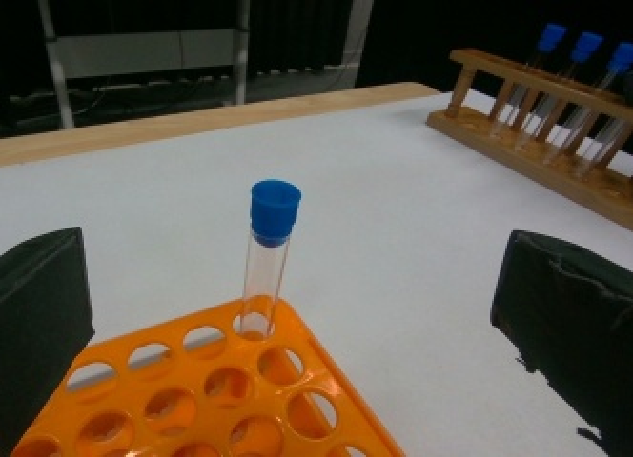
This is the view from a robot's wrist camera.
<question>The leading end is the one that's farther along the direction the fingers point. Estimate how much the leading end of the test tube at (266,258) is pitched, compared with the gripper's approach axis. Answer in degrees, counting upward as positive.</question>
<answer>-68</answer>
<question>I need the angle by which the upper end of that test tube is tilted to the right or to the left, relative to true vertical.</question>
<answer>To the right by 1 deg</answer>
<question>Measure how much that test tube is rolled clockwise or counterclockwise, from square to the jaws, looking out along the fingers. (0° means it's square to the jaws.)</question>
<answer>Clockwise by 5 deg</answer>
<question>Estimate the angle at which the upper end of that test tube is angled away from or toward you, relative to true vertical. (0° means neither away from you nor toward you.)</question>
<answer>Toward me by 1 deg</answer>
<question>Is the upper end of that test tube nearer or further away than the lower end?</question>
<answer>Nearer</answer>
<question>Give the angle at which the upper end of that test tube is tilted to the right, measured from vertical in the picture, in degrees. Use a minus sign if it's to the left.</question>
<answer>8</answer>
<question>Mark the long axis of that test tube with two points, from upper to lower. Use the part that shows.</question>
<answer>(277,180) and (254,339)</answer>
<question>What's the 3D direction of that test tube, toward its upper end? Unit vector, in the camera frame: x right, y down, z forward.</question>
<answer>(0.18, -0.77, -0.61)</answer>
